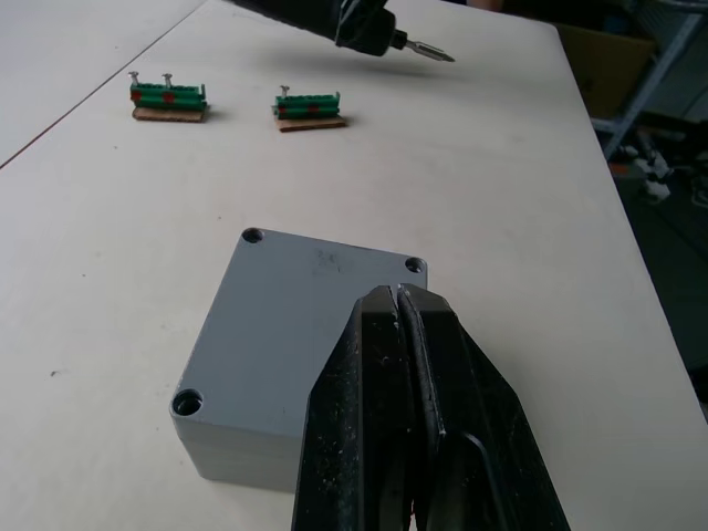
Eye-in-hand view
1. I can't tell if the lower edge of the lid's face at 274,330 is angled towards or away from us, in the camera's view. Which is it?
Towards us
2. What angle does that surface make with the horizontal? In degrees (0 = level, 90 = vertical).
1 degree
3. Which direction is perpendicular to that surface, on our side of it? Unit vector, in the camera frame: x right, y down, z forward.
(0.14, -0.65, -0.75)
